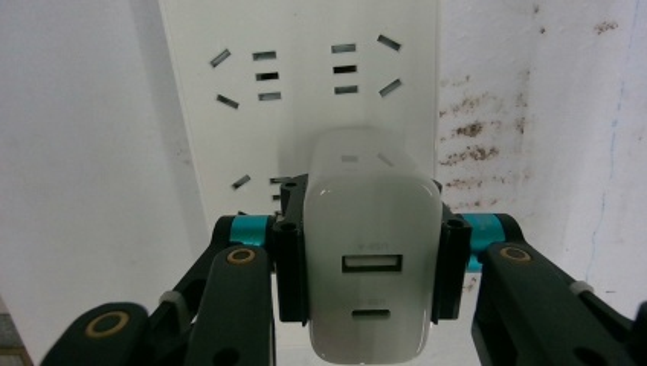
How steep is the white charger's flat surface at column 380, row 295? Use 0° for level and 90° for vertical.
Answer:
1 degree
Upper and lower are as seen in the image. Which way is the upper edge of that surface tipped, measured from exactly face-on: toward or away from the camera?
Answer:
Toward
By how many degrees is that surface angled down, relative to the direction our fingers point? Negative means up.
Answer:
1
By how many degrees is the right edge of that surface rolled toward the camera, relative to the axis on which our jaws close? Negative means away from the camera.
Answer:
1
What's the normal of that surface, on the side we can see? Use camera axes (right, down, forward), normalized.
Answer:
[-0.01, 0.33, -0.95]
